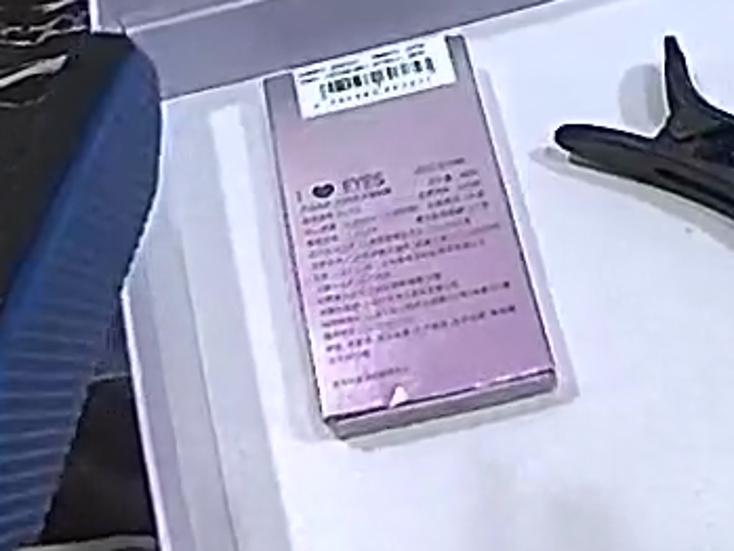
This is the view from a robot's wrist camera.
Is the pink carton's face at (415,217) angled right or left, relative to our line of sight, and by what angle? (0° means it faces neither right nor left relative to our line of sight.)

7° left

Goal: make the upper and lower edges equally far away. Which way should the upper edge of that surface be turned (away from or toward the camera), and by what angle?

turn it 23° toward the camera

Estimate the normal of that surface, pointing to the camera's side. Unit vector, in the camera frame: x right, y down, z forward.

x=-0.14, y=-0.34, z=-0.93

